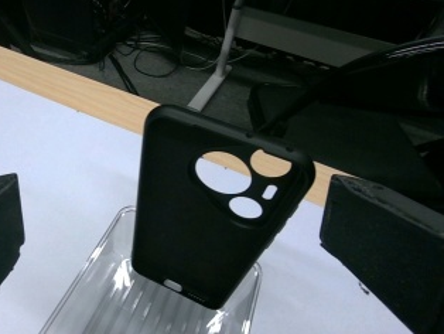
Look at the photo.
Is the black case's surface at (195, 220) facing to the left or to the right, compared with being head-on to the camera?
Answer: Left.
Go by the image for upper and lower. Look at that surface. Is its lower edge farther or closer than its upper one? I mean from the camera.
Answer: Farther.
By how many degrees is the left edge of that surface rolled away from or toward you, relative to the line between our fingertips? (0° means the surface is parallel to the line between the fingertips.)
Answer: Away by 21°.
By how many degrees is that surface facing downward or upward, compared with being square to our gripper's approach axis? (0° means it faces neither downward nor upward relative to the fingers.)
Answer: Down by 26°.
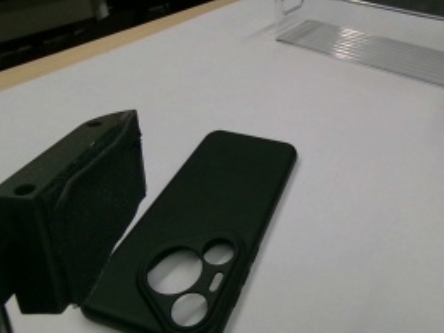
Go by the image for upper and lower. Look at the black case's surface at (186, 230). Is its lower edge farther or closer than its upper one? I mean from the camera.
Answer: Closer.
